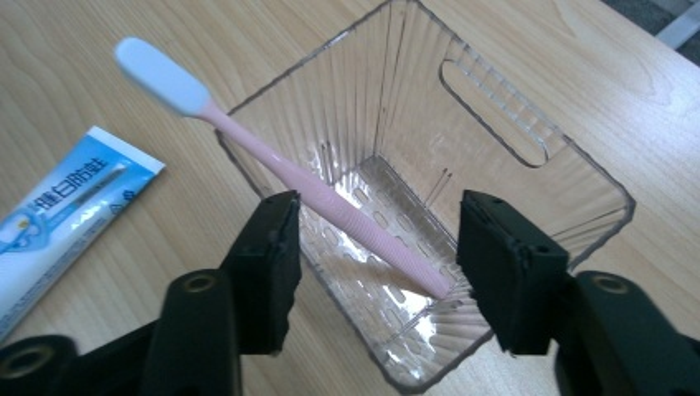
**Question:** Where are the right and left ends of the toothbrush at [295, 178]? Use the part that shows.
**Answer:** [446, 293] and [119, 43]

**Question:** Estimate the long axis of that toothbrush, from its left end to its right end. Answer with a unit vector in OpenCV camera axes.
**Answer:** x=0.67, y=0.54, z=0.51

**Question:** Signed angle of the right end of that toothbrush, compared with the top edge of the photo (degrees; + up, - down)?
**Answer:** -37

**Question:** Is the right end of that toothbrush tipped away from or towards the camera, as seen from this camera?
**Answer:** away

